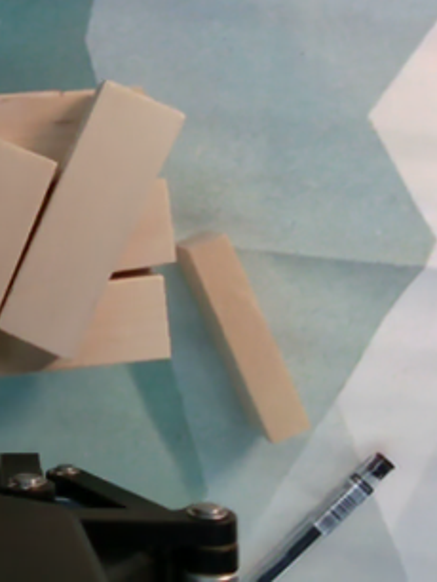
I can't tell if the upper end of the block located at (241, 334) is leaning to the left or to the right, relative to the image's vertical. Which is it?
to the left
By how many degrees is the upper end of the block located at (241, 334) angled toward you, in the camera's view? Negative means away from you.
15
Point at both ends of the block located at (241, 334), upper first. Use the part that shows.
(197, 236) and (288, 438)
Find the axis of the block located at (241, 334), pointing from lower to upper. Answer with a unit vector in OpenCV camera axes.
[-0.38, -0.90, -0.20]
